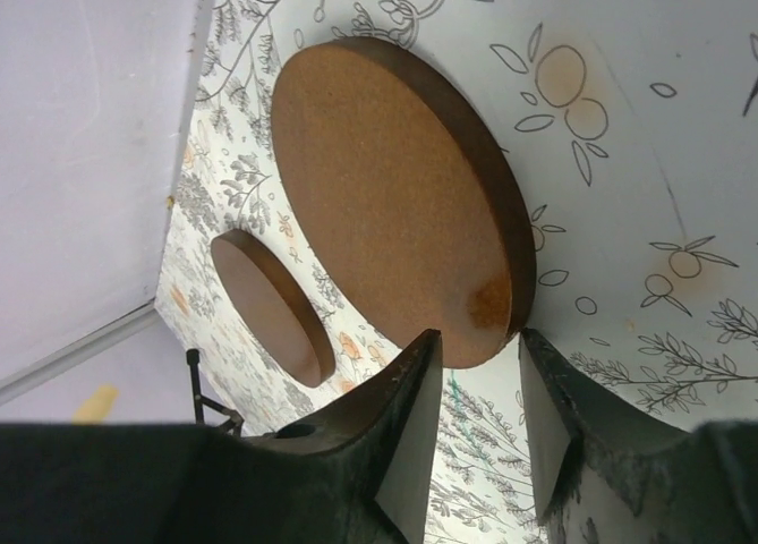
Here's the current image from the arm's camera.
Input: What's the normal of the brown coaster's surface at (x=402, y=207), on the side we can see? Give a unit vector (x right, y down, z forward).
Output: x=-0.76, y=0.48, z=-0.44
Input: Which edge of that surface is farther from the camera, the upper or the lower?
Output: The lower edge.
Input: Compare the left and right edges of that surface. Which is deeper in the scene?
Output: The left edge.
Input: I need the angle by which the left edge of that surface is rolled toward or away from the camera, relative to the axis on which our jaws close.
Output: 40 degrees away from the camera.
